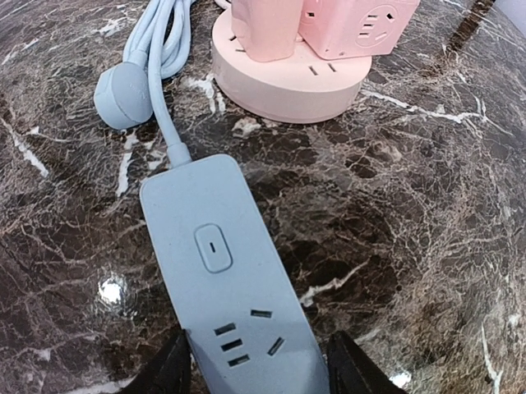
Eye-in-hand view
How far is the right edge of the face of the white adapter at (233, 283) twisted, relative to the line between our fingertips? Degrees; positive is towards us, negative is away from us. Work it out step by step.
Normal (right, down, forward): [0.09, -0.36, -0.93]
Line between the fingertips: [1.00, -0.02, 0.01]
Result: -5
